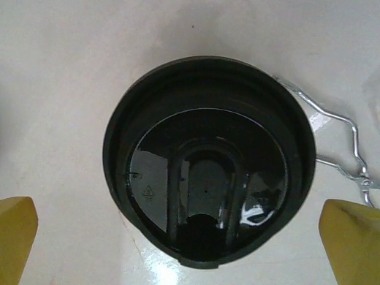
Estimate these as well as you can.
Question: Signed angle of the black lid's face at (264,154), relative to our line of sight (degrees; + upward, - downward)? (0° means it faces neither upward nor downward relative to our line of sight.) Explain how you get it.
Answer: Normal (right, down, forward): (0.02, 0.40, -0.92)
Result: -27

